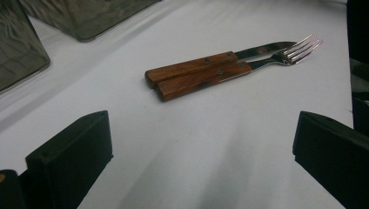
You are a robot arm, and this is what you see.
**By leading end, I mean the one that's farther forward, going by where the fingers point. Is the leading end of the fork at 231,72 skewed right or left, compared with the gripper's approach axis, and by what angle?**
62° right.

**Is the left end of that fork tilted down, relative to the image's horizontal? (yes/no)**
Yes.

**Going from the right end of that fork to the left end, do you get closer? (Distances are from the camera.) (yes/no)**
Yes.

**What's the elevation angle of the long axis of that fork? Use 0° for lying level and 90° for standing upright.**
2°.

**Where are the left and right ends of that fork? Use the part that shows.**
156,93 and 323,45

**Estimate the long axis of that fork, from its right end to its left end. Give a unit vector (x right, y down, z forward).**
[-0.87, 0.29, -0.40]

